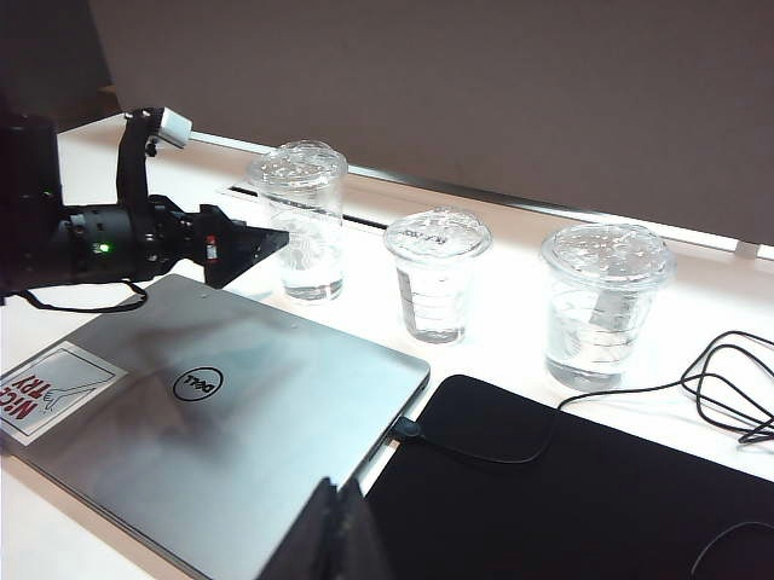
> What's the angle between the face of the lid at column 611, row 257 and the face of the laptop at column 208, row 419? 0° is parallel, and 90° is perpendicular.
5°
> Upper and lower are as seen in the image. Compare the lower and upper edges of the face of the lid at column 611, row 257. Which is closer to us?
Lower
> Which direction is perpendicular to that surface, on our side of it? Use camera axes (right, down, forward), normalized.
x=-0.08, y=-0.78, z=-0.62
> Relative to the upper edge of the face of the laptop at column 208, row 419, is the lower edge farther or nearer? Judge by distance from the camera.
Nearer
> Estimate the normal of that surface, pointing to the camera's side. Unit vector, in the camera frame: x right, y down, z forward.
x=-0.04, y=-0.82, z=-0.57
